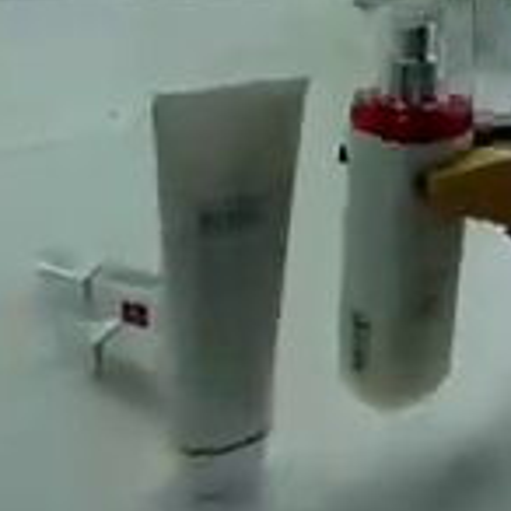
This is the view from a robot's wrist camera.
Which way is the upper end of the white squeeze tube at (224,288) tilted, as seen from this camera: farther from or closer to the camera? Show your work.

Ends: upper (231,78); lower (220,496)
Axis, lower to upper (right, down, forward): [0.04, -0.88, -0.48]
Result: closer

